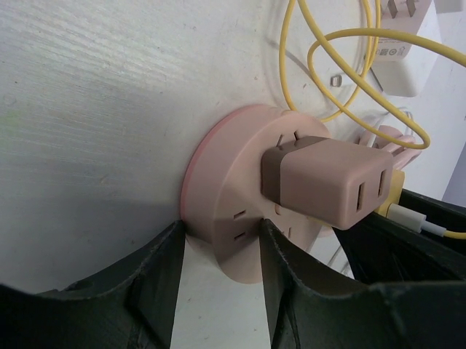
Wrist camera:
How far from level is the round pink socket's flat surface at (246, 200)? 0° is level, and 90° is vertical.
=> 2°
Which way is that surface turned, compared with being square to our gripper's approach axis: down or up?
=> Up
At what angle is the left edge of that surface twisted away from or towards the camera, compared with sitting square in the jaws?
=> Towards by 39°
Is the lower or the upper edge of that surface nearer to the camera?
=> Upper
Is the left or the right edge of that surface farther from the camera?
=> Right
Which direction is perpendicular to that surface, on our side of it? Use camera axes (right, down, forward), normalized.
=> x=0.62, y=0.32, z=-0.72
